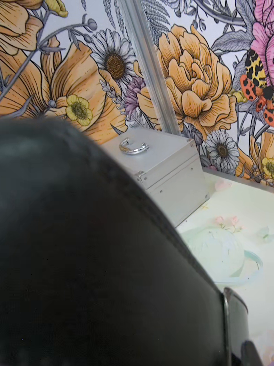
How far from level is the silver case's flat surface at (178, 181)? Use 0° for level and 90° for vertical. 89 degrees.
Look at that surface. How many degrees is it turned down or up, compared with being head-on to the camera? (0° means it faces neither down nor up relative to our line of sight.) 19 degrees down.
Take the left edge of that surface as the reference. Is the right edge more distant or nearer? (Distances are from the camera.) More distant.
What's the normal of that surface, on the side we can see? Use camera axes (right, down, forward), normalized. [0.48, 0.26, -0.84]
